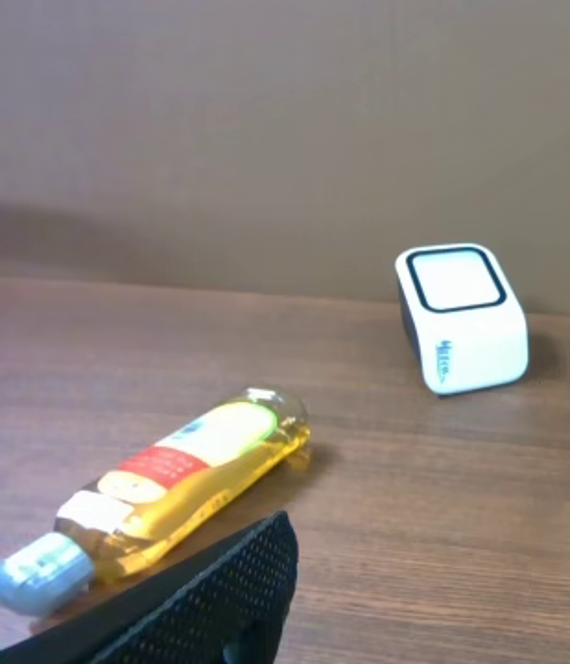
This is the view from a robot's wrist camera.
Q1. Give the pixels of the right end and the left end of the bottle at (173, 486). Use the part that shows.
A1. (296, 397) and (5, 606)

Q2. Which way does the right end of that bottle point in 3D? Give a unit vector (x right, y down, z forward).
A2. x=0.69, y=-0.45, z=0.57

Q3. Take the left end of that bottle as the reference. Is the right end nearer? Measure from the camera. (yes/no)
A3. no

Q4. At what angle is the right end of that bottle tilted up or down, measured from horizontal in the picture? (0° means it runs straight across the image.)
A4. up by 36 degrees

